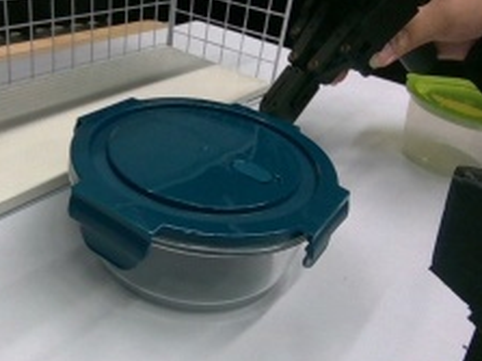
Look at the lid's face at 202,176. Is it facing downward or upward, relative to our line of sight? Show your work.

Normal (right, down, forward): [0.19, -0.82, -0.54]
Result: Upward.

